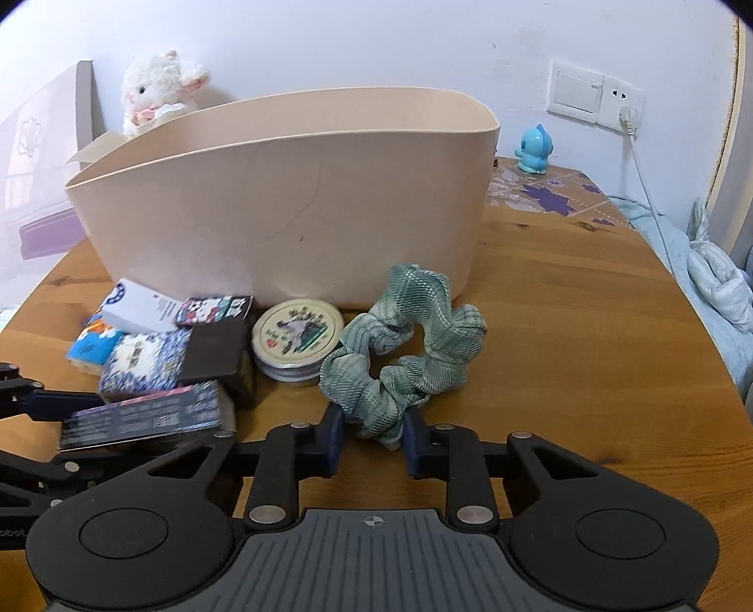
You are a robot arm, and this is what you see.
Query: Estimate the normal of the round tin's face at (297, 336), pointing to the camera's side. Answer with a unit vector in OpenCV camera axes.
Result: x=-0.03, y=-0.71, z=-0.71
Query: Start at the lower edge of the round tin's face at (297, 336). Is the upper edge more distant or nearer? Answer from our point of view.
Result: More distant
